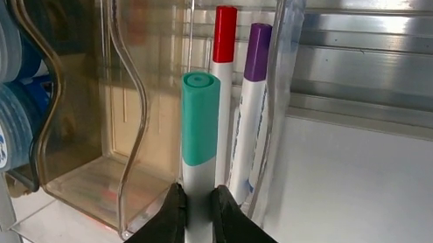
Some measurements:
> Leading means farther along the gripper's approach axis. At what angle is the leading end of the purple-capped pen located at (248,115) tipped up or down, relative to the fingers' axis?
Up by 70 degrees.
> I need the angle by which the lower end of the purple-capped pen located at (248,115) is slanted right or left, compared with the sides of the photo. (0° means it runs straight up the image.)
Left by 9 degrees.
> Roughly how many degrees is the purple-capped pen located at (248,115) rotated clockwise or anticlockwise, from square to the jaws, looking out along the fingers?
Clockwise by 5 degrees.
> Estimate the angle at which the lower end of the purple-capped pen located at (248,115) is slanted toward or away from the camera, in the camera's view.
Away from the camera by 25 degrees.
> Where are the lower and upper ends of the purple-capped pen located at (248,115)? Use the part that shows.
(235,204) and (262,23)
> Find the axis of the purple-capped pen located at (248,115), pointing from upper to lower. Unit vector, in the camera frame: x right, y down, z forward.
x=-0.09, y=0.90, z=0.43
